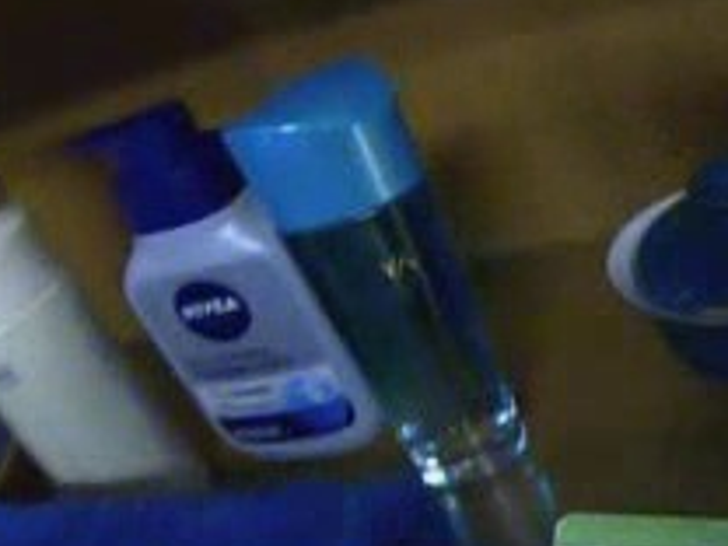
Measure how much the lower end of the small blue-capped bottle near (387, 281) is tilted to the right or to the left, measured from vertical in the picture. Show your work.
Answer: Ends: lower (490, 483); upper (292, 79)
Result: right by 26 degrees
